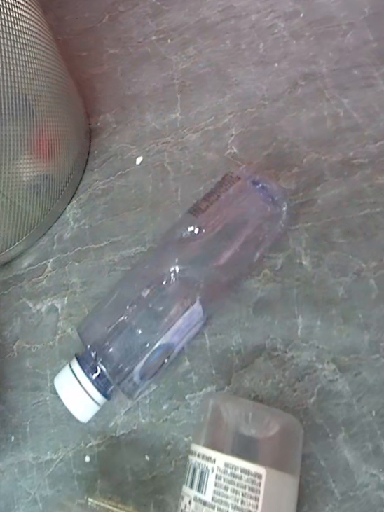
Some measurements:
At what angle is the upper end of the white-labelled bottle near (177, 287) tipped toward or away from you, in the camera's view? away from me by 4 degrees
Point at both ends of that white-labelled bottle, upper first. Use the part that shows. (271, 179) and (69, 410)
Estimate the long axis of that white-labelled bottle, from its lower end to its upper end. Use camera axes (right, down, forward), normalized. [0.69, -0.71, 0.12]
